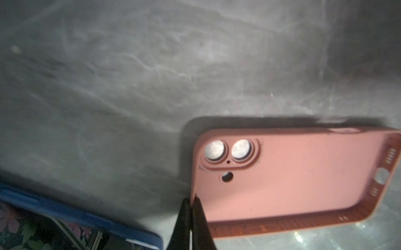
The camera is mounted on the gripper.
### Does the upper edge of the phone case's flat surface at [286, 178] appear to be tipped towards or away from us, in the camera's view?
towards

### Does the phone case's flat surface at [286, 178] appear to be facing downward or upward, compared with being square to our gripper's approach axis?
up

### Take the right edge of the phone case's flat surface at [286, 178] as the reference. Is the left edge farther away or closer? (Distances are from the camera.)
closer

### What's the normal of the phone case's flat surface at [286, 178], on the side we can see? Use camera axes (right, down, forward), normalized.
(0.15, 0.30, -0.94)

